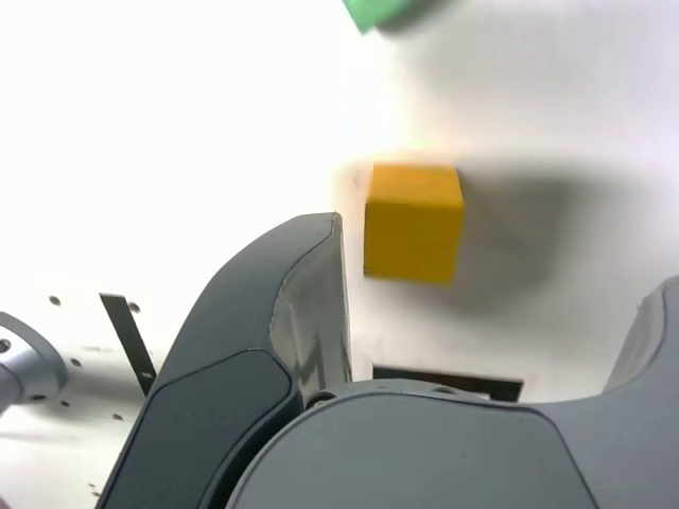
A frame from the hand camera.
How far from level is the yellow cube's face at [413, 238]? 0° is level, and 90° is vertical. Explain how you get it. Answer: Normal (right, down, forward): (-0.11, 0.52, -0.85)
Up: (-0.16, 0.54, -0.83)
Result: 3 degrees
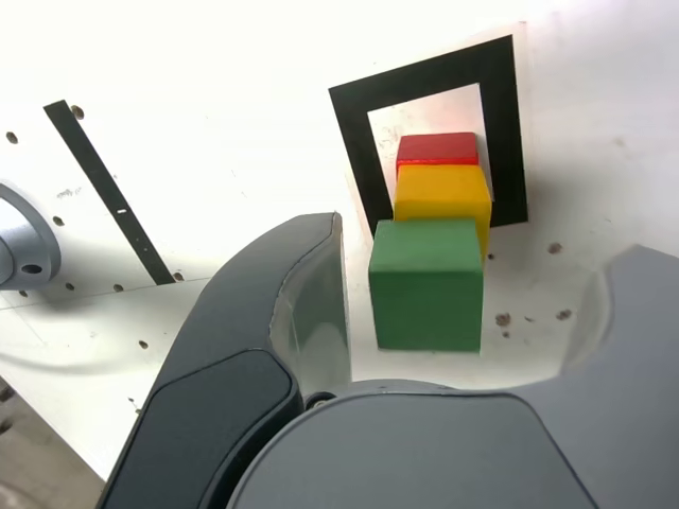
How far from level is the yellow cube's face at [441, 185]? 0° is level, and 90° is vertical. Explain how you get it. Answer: Normal (right, down, forward): (-0.11, -0.81, -0.57)
Up: (-0.18, 0.54, -0.83)
Result: 87 degrees
